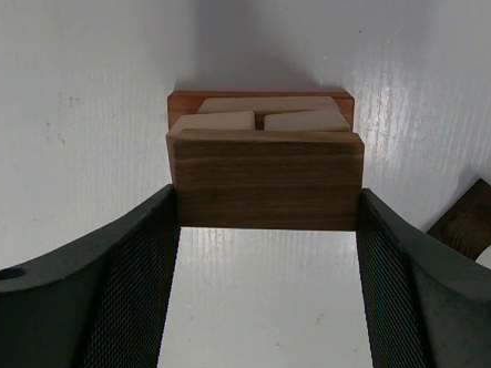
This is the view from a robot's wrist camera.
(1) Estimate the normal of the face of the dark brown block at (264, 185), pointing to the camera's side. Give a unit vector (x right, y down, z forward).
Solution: x=-0.09, y=0.34, z=-0.94
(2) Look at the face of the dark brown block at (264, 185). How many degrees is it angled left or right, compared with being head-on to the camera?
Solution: left by 3 degrees
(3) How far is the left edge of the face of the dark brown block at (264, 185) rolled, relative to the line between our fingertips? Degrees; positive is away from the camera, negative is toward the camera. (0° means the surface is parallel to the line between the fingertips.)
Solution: -1
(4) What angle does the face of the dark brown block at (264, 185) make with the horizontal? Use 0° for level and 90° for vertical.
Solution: 4 degrees
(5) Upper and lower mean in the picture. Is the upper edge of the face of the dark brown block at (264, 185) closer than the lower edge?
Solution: yes
